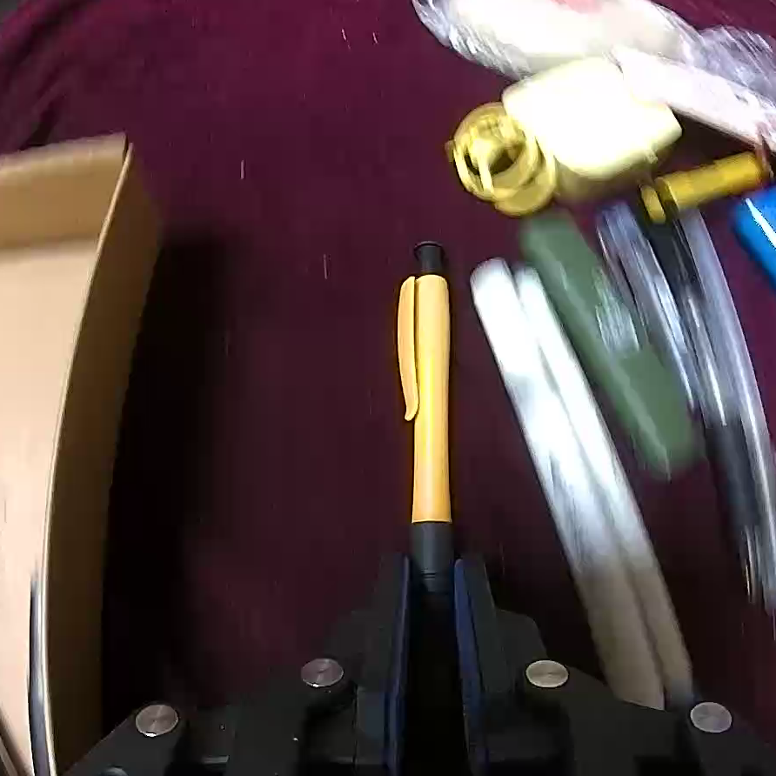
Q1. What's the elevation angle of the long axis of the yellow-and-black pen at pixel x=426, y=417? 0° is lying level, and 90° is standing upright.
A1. 0 degrees

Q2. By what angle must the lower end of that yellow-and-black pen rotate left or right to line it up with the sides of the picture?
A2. Turn it left by 2 degrees

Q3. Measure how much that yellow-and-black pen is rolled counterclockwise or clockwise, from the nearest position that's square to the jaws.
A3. Counterclockwise by 3 degrees

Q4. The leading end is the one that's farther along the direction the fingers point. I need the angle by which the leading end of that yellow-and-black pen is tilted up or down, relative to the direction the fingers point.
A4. Up by 57 degrees

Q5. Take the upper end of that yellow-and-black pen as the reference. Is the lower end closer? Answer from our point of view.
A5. Yes

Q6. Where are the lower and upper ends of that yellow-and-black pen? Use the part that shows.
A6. x=433, y=593 and x=420, y=242

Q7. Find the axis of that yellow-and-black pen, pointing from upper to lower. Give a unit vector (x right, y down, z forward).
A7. (0.01, 0.93, -0.38)

